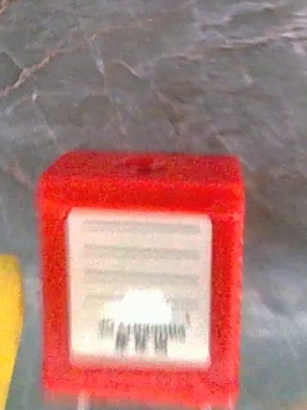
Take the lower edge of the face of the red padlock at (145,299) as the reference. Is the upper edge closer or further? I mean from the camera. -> Closer.
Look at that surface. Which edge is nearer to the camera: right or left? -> The right edge.
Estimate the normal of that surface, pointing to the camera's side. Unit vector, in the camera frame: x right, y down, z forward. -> [-0.14, 0.34, -0.93]
